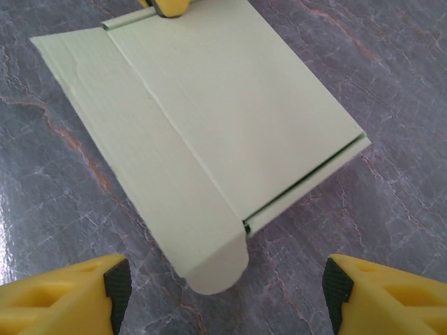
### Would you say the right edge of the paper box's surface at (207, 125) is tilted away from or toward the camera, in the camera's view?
away

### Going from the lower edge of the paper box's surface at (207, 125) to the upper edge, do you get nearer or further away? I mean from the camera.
further away

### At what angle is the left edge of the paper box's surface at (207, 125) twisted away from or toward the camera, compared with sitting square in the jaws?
toward by 13°

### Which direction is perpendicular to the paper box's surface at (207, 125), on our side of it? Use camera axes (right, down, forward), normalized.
x=0.21, y=-0.39, z=-0.90

